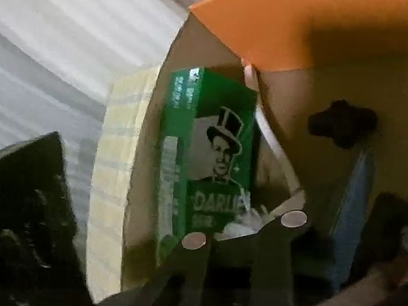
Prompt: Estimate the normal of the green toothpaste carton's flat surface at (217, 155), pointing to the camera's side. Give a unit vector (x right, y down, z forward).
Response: x=0.59, y=0.03, z=-0.81

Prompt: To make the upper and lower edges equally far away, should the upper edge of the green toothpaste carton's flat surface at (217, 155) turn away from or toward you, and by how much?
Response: turn it 2° away from me

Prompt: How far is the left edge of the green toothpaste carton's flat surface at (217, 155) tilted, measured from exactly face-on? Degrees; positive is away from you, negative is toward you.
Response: -38

